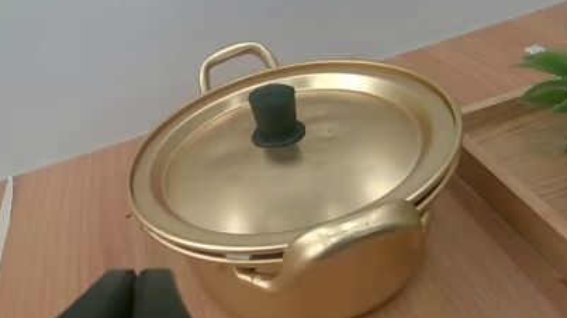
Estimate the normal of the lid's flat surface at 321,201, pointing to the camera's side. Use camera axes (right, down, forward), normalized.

x=-0.22, y=-0.81, z=-0.54

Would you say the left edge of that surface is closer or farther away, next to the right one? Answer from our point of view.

Farther away

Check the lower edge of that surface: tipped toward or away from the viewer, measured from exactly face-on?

Toward the viewer

